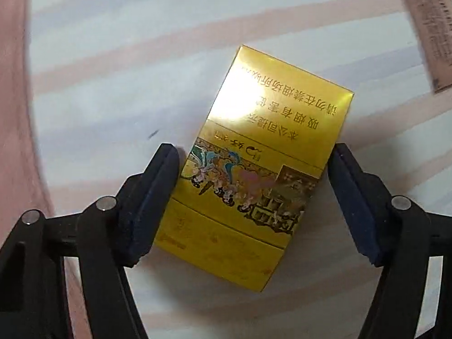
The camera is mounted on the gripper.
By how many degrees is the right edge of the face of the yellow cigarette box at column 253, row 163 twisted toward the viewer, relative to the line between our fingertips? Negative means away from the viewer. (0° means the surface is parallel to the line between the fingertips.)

3

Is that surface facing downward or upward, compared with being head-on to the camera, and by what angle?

Down by 2 degrees.

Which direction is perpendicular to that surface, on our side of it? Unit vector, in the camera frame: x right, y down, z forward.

[-0.13, 0.06, -0.99]

